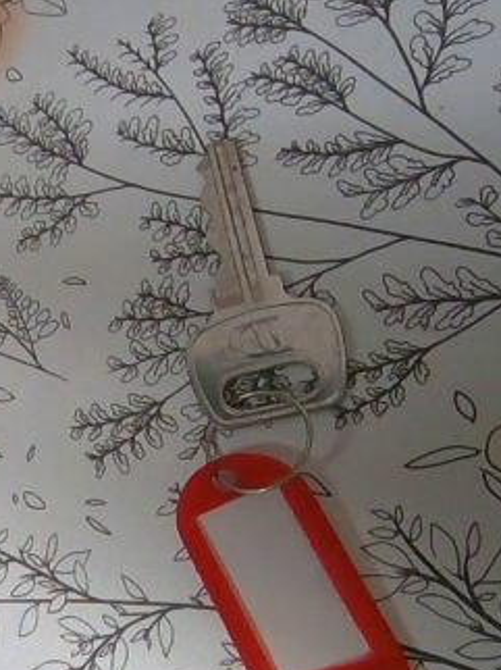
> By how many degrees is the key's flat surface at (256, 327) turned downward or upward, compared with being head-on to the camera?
upward by 13°
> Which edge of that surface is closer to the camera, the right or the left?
the right edge
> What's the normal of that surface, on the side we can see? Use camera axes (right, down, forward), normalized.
(-0.20, -0.21, -0.96)
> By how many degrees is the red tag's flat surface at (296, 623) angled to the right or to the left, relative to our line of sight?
to the left by 8°
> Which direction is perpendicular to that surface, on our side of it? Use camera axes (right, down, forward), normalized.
(-0.18, -0.19, -0.97)
